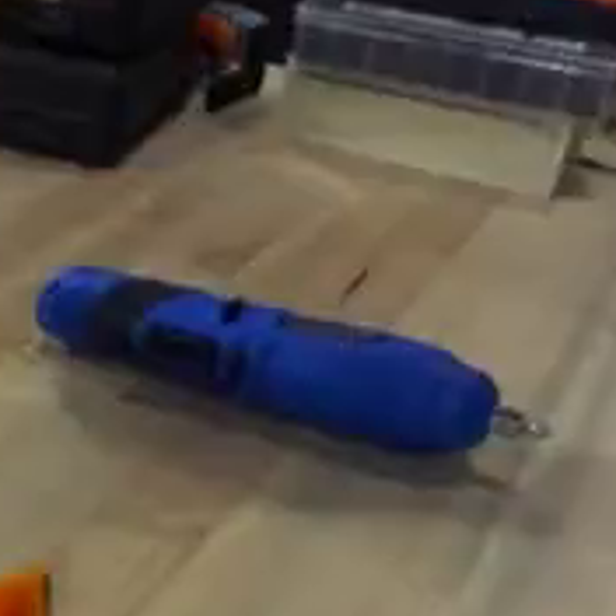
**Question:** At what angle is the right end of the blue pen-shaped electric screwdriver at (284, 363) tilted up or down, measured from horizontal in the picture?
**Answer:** Down by 15 degrees.

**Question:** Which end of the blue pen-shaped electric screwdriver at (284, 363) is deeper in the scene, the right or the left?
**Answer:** The left end.

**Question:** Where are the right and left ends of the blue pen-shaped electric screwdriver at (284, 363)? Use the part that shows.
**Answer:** (543, 433) and (38, 297)

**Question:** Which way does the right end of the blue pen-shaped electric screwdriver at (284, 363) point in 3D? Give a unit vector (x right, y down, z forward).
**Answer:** x=0.94, y=0.25, z=-0.23

